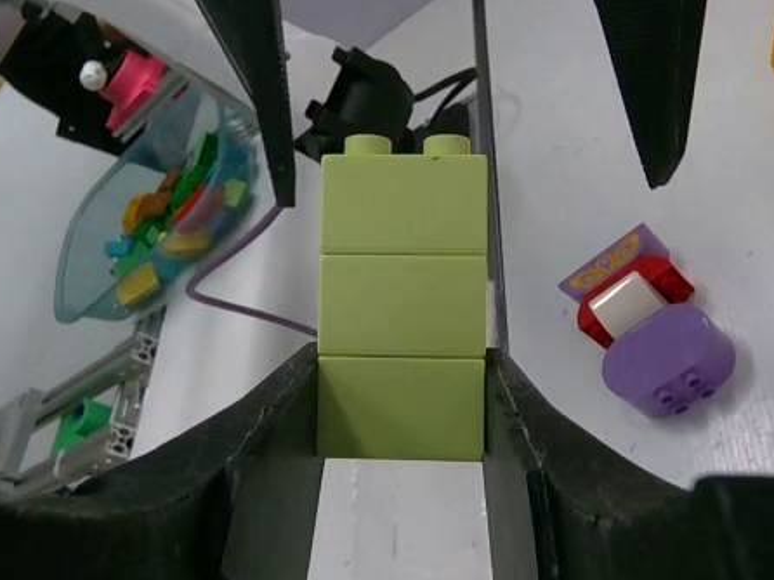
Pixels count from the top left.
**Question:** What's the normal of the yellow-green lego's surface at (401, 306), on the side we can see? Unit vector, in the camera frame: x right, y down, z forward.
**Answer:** [-0.09, -0.03, -1.00]

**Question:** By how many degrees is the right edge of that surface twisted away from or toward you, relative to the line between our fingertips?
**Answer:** Toward me by 1 degree.

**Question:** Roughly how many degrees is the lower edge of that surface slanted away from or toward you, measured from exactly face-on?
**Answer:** Toward me by 1 degree.

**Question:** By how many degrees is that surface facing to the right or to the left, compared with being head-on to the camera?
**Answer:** To the left by 4 degrees.

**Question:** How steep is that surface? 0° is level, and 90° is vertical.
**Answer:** 48 degrees.

